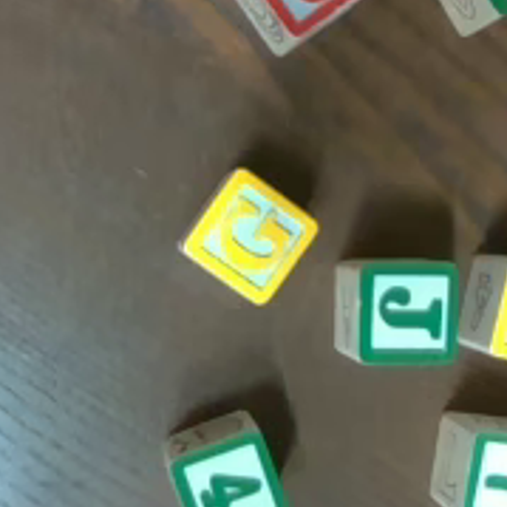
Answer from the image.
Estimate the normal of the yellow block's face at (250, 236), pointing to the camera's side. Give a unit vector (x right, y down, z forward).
[0.14, 0.04, -0.99]
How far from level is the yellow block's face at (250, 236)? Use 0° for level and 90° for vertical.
1 deg
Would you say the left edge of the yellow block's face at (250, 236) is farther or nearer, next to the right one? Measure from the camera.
Nearer
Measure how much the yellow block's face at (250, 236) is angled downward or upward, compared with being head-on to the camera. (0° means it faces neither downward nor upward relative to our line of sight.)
1 deg down
